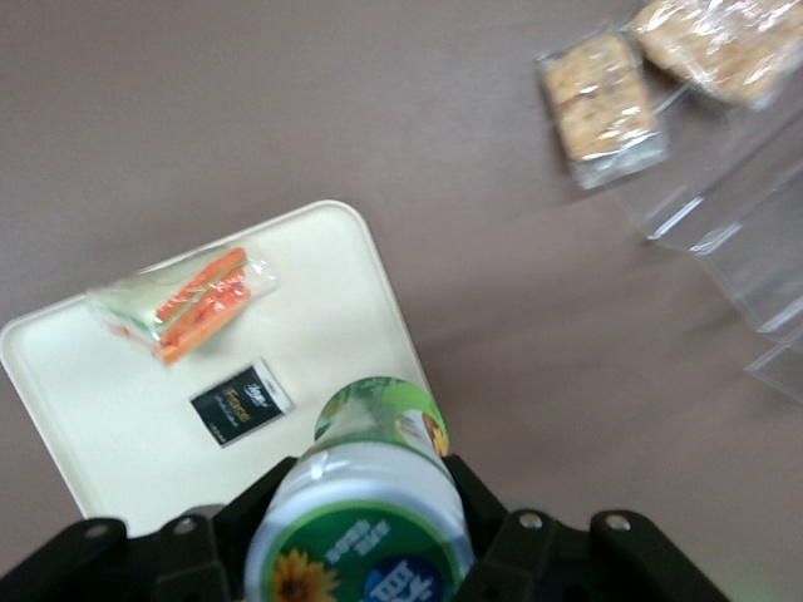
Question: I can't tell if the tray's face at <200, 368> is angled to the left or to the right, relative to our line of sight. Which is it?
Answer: left

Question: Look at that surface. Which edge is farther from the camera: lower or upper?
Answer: lower

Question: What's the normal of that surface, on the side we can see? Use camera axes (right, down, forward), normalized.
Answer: x=-0.08, y=0.18, z=-0.98

